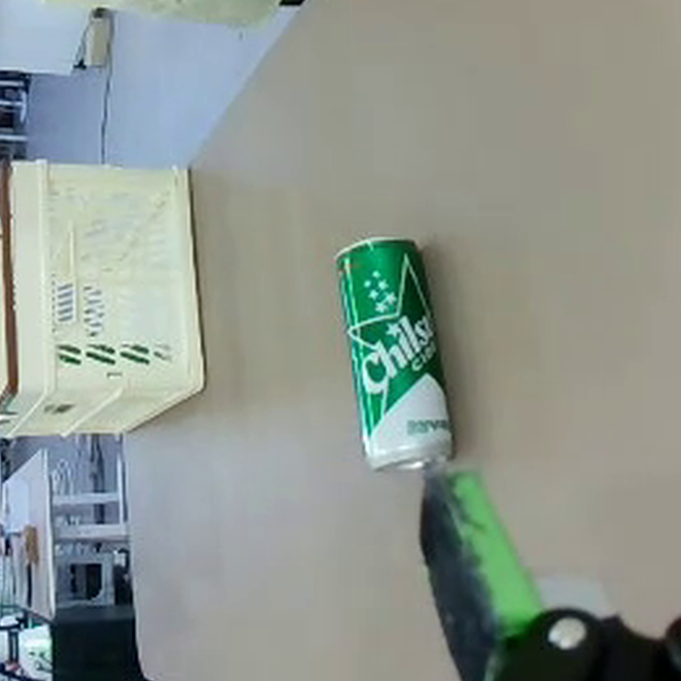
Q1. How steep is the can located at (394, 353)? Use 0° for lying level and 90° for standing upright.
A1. 3 deg.

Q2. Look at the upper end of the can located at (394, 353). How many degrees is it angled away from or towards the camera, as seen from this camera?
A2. Away by 12 deg.

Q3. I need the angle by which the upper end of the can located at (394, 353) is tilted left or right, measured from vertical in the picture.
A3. Left by 12 deg.

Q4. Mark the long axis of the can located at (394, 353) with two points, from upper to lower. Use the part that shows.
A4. (370, 240) and (417, 466)

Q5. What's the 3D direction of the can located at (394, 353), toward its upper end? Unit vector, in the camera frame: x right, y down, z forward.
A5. (-0.19, -0.96, 0.22)

